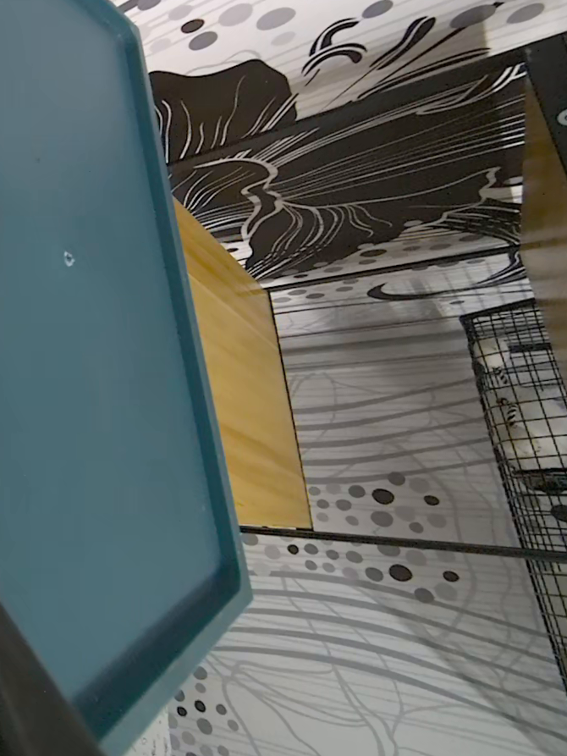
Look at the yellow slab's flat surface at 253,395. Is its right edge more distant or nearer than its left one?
More distant.
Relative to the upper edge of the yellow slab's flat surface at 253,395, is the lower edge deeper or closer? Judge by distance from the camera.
Closer.
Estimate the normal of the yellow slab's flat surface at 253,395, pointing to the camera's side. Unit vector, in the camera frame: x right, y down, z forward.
(0.97, -0.16, -0.17)
